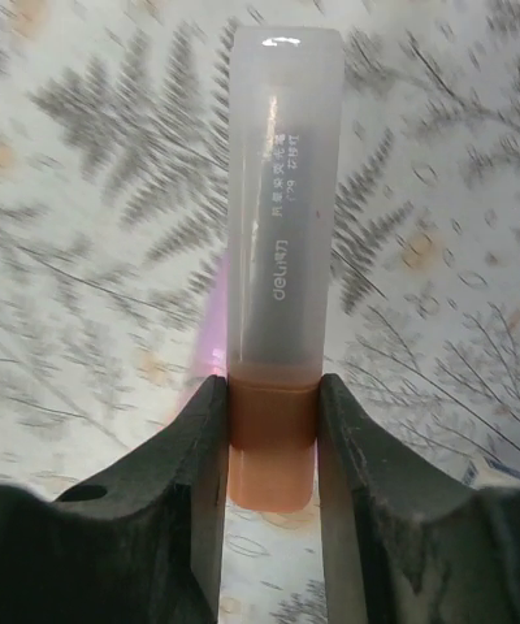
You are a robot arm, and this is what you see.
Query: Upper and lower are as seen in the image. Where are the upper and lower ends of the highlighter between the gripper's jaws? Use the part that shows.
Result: (285, 27) and (274, 511)
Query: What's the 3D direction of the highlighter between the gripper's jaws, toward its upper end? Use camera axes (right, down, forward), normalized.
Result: [0.01, -0.96, -0.29]
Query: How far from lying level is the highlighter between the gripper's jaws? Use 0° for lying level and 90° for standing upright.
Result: 7 deg
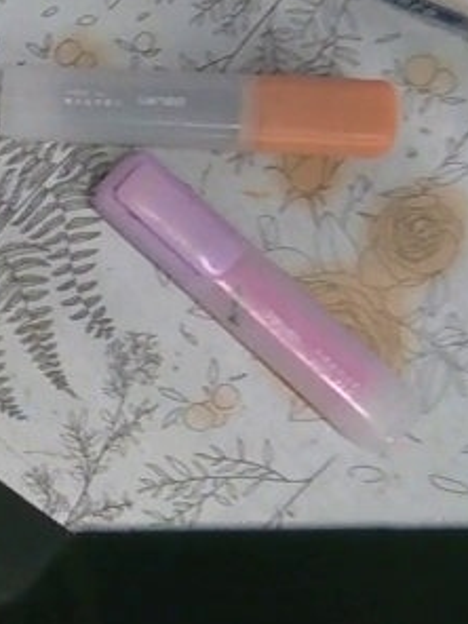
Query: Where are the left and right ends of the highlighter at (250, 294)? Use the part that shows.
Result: (111, 171) and (404, 433)
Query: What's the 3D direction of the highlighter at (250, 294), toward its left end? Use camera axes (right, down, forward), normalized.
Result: [-0.70, -0.67, -0.26]
